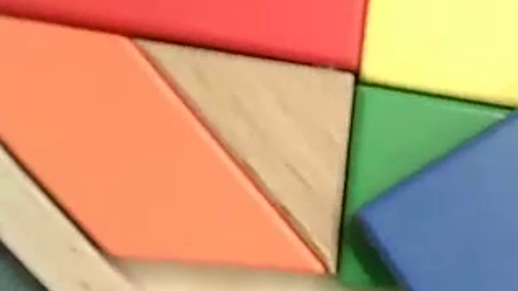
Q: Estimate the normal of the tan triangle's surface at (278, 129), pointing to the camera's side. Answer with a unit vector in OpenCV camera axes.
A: x=-0.13, y=-0.08, z=-0.99
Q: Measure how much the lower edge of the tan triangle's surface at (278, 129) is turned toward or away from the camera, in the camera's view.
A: 6° toward
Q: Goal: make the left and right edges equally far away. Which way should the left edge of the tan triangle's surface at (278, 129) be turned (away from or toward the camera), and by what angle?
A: turn it 6° toward the camera
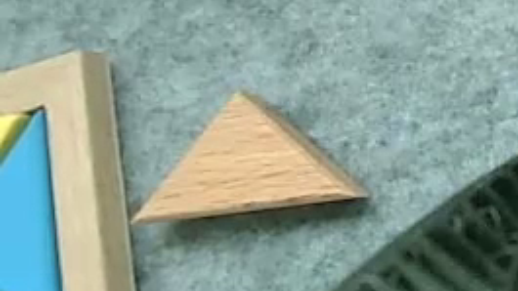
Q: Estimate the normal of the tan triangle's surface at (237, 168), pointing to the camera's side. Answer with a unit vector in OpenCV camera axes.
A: x=-0.50, y=-0.08, z=-0.86
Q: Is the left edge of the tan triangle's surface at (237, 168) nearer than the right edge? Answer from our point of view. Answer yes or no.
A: no
